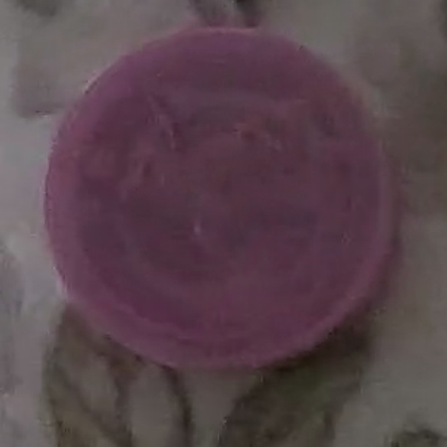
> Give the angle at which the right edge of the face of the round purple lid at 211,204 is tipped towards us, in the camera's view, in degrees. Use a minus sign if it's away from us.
15
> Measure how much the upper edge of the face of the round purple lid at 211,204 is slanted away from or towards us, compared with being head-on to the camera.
9° away
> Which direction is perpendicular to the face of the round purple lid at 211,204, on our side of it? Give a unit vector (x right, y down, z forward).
(-0.24, -0.13, -0.96)
